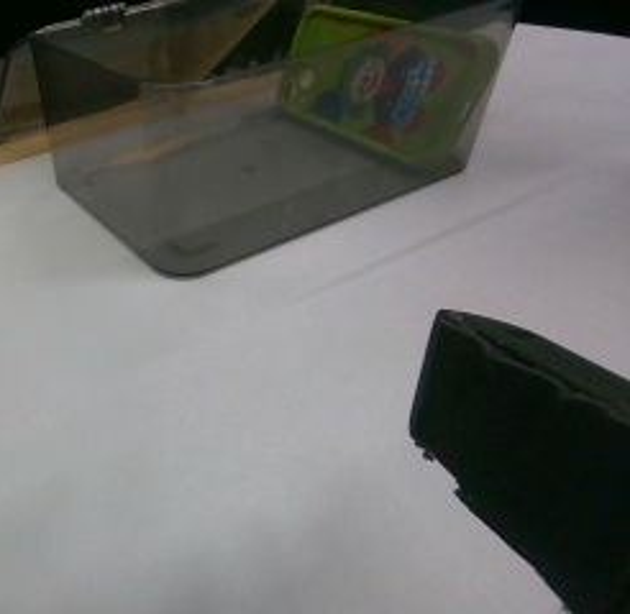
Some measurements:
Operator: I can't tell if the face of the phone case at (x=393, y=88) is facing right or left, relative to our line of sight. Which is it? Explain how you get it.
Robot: Normal (right, down, forward): (0.68, 0.50, -0.53)
Result: Right
